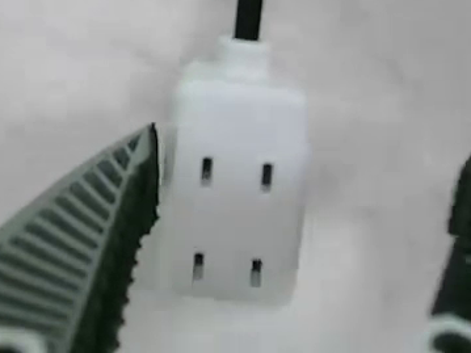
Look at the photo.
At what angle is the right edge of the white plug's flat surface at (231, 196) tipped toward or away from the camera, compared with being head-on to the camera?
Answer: toward the camera by 2°
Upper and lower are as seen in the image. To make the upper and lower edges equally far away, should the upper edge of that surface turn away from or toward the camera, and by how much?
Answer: turn it away from the camera by 21°
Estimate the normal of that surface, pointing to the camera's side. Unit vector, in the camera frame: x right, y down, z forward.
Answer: x=-0.03, y=0.32, z=-0.95
